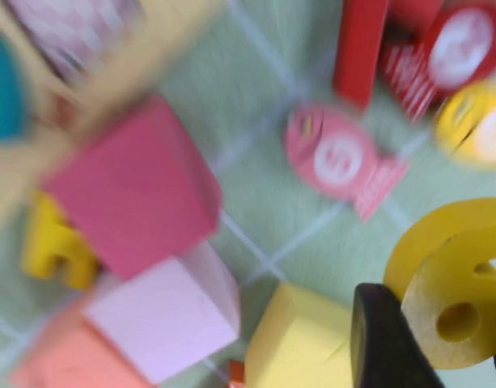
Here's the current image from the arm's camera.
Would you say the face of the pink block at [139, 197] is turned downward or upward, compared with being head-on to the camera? Down.
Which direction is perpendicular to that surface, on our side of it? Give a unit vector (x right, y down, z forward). x=-0.03, y=0.33, z=-0.94
